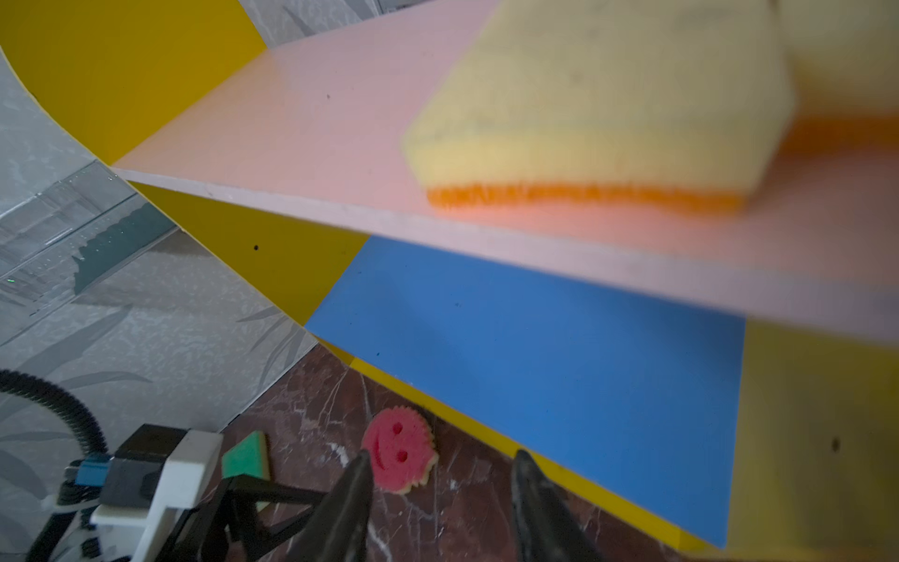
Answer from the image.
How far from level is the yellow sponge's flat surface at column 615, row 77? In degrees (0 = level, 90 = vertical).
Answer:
2°.
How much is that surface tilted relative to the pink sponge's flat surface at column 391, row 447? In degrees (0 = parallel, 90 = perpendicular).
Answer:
1°.
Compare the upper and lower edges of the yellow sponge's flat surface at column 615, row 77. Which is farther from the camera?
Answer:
Upper.
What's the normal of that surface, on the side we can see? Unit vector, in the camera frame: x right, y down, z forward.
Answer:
[-0.30, -0.57, -0.76]
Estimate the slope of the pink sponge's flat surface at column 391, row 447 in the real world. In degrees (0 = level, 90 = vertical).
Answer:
1°.
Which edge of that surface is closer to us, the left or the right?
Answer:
Right.
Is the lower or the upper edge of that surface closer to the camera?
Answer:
Lower.
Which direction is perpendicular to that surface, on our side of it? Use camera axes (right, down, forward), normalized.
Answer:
[-0.30, -0.59, -0.75]
